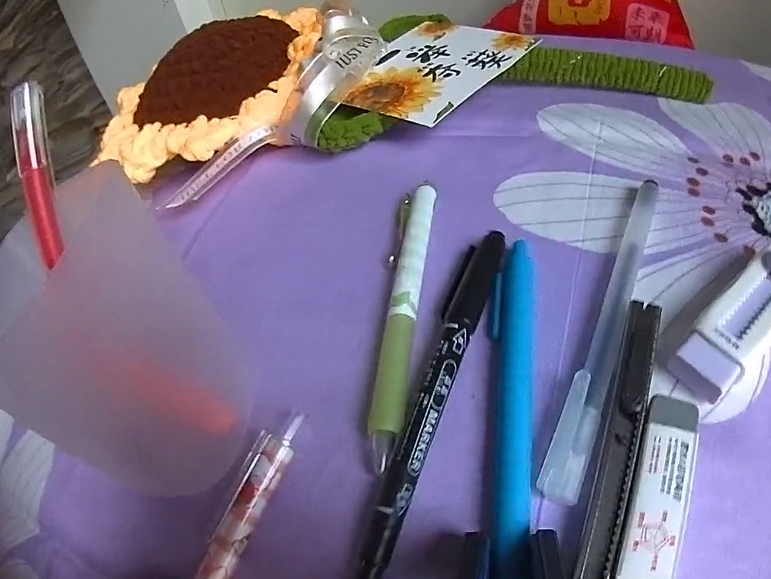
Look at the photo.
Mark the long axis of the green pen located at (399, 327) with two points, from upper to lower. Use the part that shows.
(427, 183) and (379, 474)
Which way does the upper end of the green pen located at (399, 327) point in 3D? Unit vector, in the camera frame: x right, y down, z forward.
(0.15, -0.76, 0.63)
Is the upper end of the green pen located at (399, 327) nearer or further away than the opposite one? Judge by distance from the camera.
further away
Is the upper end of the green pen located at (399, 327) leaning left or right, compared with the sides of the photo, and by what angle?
9 degrees right
